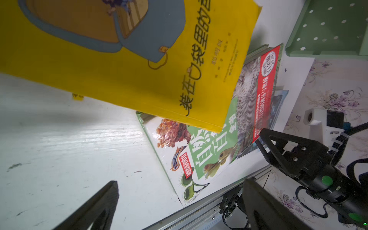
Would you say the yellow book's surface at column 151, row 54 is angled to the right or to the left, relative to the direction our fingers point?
To the right
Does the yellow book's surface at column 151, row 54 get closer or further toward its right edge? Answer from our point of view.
Further
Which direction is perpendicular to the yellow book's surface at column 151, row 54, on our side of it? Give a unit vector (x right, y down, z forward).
(0.46, 0.17, -0.87)
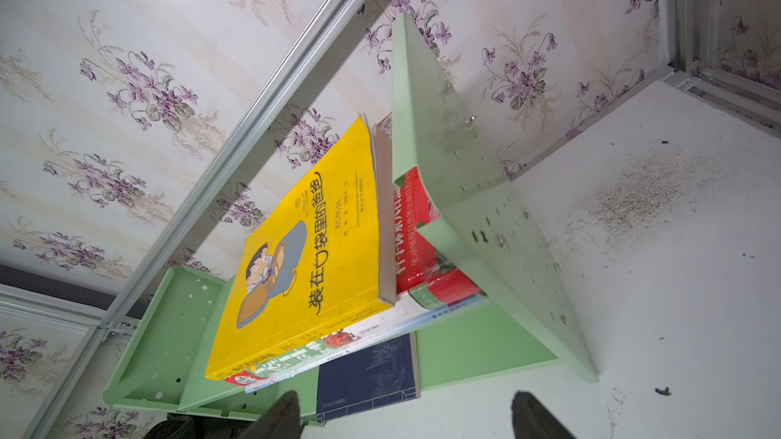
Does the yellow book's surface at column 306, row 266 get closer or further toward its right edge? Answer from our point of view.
Closer
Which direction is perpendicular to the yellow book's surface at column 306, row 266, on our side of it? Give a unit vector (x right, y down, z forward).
(-0.66, -0.44, -0.60)
